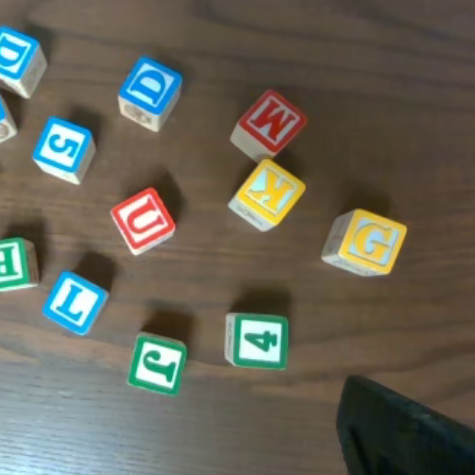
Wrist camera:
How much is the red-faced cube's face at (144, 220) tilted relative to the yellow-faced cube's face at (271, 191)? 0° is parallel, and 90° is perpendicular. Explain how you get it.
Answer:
Normal (right, down, forward): [0.16, -0.09, -0.98]
Other normal: [0.16, -0.11, -0.98]
Result: 1 degree
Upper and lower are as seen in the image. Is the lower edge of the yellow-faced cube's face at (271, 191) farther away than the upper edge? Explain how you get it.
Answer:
Normal (right, down, forward): [0.16, -0.11, -0.98]
Result: no
